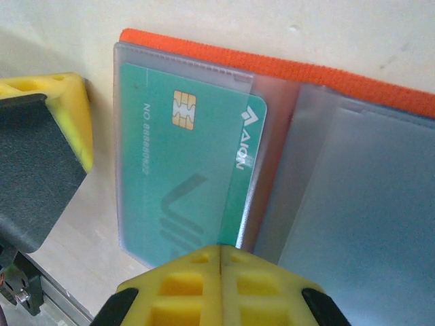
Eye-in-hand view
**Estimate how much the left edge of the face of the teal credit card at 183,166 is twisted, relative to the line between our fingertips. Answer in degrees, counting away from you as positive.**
29

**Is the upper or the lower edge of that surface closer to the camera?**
the upper edge

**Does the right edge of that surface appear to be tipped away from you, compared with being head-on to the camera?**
no

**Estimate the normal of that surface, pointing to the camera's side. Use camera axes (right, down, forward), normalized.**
x=-0.49, y=0.31, z=-0.82

